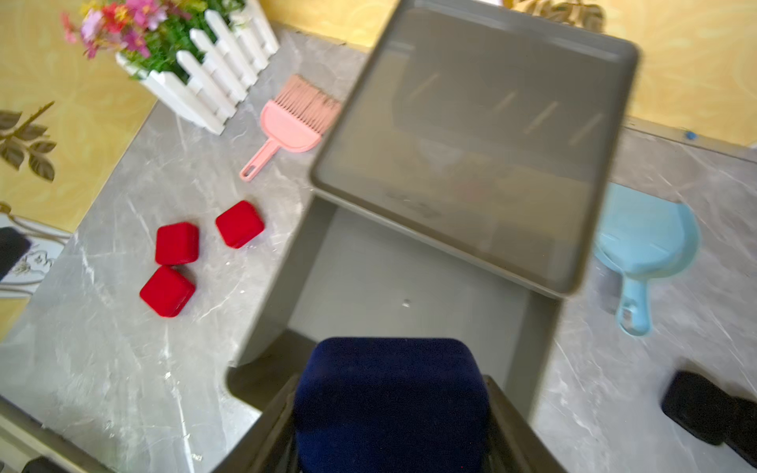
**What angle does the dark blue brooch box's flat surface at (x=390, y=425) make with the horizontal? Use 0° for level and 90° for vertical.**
16 degrees

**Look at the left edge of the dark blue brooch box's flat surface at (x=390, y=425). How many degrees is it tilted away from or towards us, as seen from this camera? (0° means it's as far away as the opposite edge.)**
3 degrees towards

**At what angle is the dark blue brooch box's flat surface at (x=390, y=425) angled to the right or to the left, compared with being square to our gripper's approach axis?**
2 degrees right

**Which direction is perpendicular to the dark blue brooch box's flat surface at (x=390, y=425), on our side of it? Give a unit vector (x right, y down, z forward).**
x=0.01, y=-0.01, z=-1.00

